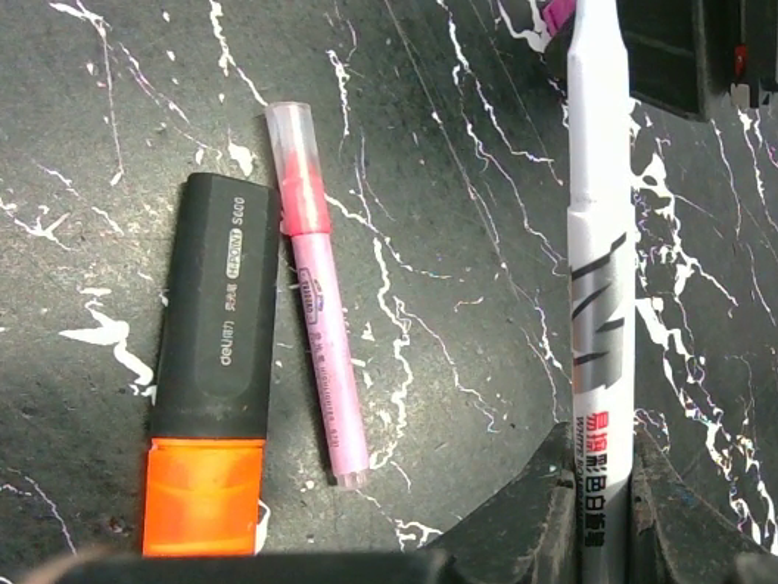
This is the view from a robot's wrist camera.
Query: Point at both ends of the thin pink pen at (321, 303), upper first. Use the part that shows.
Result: (285, 102) and (356, 488)
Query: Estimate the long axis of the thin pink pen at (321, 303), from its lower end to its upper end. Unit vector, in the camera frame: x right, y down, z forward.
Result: (-0.15, -0.99, 0.04)
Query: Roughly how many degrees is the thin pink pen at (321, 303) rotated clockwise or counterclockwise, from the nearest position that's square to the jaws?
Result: 11° counterclockwise
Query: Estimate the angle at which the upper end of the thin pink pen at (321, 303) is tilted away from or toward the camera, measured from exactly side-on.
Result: 2° away from the camera
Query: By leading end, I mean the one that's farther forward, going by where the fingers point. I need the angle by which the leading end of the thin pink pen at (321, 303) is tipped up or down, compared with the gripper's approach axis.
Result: 46° up
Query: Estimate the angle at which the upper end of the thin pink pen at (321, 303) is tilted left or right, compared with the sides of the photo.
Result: 10° left
